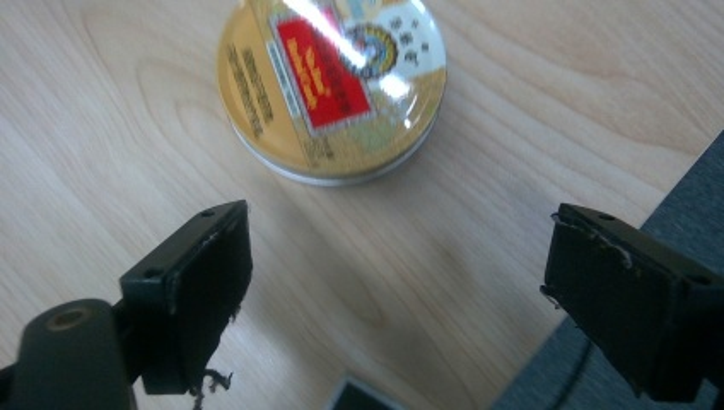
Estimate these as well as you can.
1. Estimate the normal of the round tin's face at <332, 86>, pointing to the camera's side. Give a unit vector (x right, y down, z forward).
[0.04, -0.15, -0.99]
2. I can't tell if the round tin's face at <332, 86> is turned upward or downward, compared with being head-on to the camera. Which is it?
upward
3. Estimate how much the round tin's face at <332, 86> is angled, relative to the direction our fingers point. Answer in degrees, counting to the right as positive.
2
